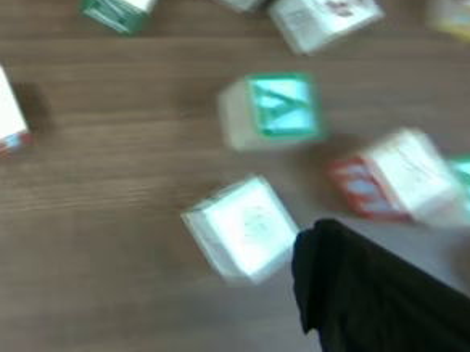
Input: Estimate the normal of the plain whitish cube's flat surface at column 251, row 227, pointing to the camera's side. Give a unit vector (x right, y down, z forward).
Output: x=0.38, y=-0.14, z=-0.91
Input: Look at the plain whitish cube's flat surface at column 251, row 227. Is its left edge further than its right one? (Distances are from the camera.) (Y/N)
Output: N
